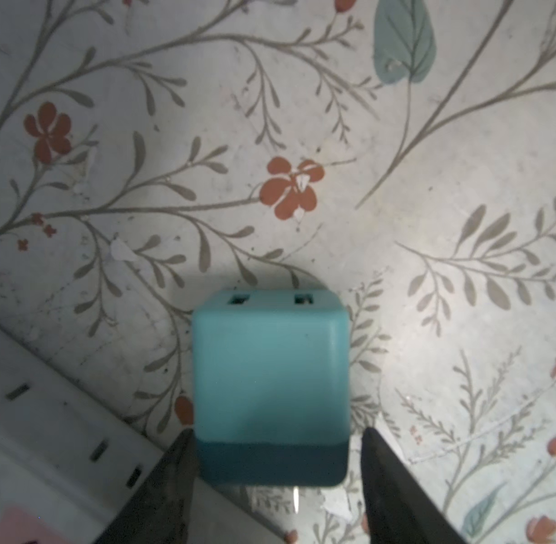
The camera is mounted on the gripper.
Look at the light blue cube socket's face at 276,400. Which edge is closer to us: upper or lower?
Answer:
the upper edge
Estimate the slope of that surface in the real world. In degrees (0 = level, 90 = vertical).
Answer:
3 degrees
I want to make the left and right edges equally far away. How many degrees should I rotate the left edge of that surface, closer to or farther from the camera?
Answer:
turn it closer to the camera by 4 degrees
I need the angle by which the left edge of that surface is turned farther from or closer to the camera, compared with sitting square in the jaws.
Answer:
farther from the camera by 4 degrees
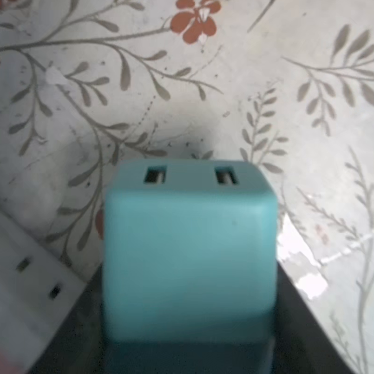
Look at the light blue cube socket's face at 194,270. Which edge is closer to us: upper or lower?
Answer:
the upper edge
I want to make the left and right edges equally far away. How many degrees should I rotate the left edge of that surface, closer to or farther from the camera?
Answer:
turn it farther from the camera by 3 degrees
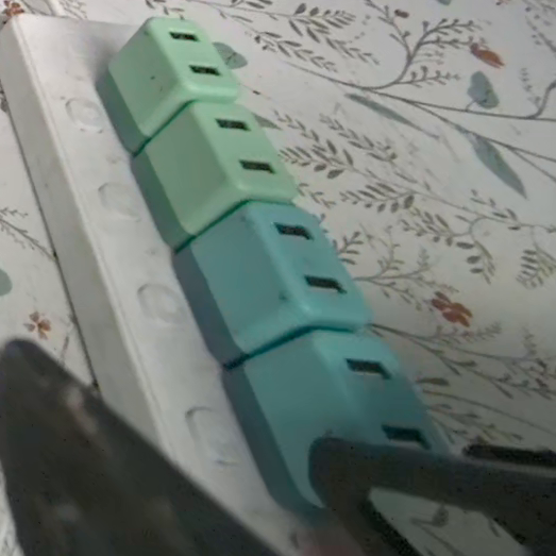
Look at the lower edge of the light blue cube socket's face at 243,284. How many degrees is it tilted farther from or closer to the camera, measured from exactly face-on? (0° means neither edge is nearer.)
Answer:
closer to the camera by 4 degrees
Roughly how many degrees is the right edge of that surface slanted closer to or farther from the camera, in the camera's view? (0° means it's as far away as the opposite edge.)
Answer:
closer to the camera by 49 degrees
